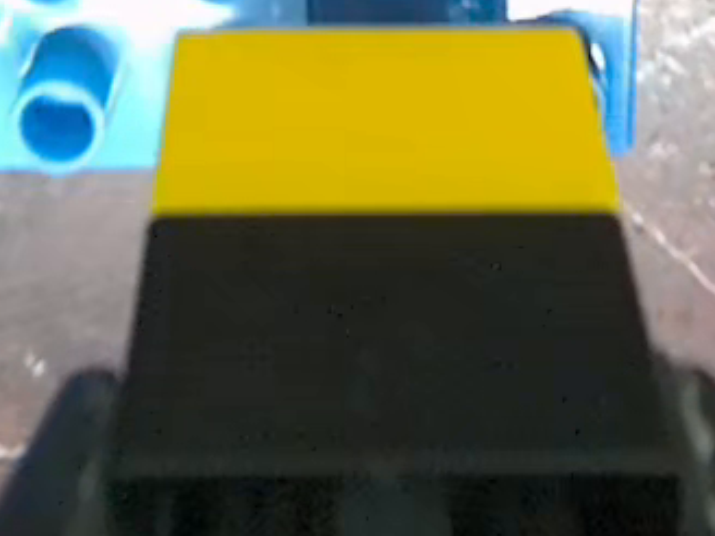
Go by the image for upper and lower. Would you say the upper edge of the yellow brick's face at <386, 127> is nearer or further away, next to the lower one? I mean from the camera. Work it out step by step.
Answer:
Normal (right, down, forward): (0.00, -0.70, -0.71)
Result: further away
